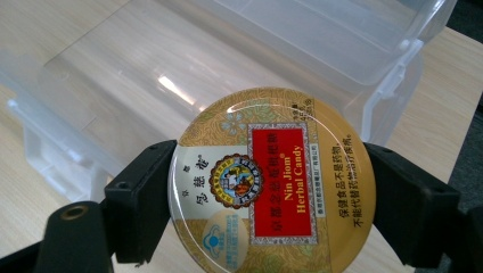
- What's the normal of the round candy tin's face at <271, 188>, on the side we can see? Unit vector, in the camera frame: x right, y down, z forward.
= [0.00, -0.25, -0.97]
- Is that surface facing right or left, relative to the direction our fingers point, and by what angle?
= Left by 1 deg.
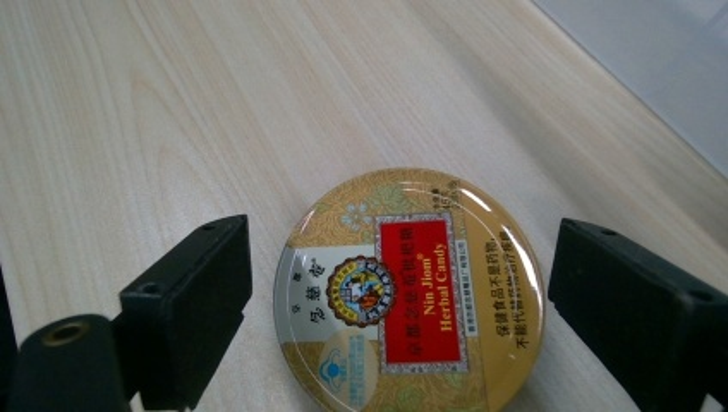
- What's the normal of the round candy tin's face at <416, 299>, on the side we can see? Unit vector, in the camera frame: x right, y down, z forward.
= [-0.08, -0.35, -0.93]
